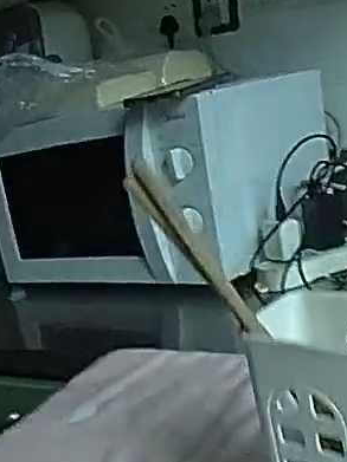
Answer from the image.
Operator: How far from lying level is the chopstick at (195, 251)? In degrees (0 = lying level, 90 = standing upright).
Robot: 62 degrees
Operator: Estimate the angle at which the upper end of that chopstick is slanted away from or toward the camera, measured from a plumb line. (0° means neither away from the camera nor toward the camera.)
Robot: 6 degrees away from the camera
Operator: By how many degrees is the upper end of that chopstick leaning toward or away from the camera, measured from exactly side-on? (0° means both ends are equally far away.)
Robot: 7 degrees toward the camera
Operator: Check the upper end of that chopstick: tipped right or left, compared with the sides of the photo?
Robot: left
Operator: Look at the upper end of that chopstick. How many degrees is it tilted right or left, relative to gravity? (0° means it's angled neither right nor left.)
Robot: 27 degrees left
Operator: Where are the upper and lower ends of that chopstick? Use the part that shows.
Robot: (128, 166) and (263, 337)
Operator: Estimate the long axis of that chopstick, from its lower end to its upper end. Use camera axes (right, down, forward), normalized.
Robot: [-0.62, -0.78, -0.08]
